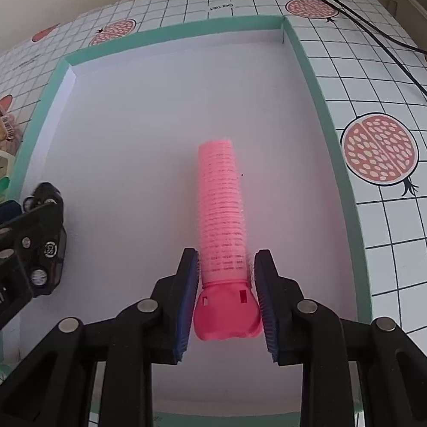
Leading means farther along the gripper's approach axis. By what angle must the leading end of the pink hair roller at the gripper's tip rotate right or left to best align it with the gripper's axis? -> turn it 5° right
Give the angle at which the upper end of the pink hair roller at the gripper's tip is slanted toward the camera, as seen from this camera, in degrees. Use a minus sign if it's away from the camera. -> -32
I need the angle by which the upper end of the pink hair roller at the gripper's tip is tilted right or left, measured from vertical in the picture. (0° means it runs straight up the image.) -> 5° left
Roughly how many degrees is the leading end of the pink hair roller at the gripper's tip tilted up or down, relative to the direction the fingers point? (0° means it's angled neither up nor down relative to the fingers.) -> 36° up
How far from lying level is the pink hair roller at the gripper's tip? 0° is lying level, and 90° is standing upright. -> 12°
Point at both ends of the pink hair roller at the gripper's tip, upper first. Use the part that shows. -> column 214, row 140 and column 230, row 339
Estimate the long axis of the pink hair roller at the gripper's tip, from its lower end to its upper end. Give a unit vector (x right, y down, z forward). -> [-0.05, -0.84, 0.54]
